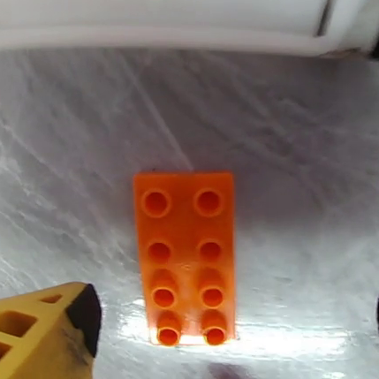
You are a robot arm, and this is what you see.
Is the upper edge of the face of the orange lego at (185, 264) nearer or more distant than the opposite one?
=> nearer
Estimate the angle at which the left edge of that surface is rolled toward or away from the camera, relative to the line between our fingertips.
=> 5° toward the camera
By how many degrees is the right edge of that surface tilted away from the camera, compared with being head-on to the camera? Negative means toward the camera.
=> -4
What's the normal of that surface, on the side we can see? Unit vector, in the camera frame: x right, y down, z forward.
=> x=-0.05, y=0.18, z=-0.98
